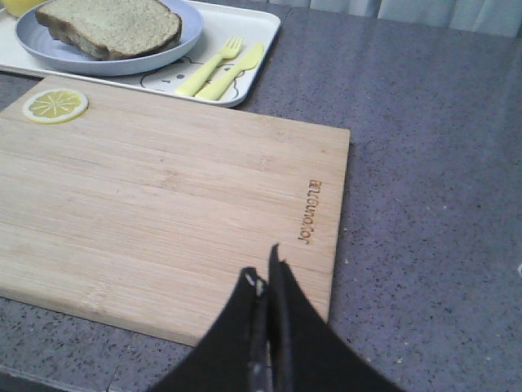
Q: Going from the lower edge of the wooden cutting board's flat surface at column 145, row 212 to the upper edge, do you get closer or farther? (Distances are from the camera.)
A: farther
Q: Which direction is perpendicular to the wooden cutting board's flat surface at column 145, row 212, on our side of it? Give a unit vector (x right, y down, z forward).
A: x=0.06, y=-0.70, z=-0.71
